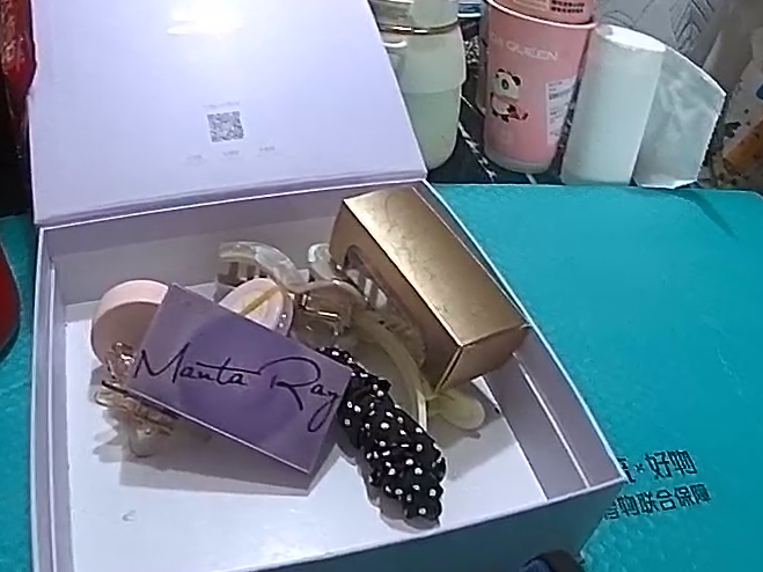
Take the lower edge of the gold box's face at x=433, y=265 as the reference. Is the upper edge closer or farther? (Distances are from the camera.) Farther.
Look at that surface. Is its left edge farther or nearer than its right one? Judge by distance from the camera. Nearer.
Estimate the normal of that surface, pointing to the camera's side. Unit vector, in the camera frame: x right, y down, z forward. (0.27, -0.68, -0.68)
